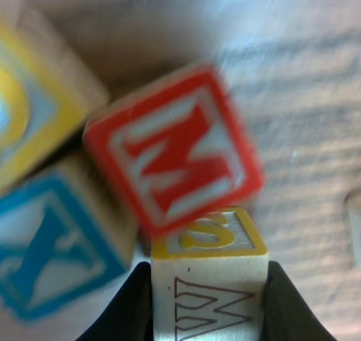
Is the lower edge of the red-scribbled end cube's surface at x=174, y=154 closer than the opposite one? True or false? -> false
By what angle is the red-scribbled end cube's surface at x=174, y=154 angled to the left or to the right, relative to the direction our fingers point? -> 6° right
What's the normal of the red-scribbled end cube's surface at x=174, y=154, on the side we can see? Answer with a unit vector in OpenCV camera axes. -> (0.04, 0.31, -0.95)
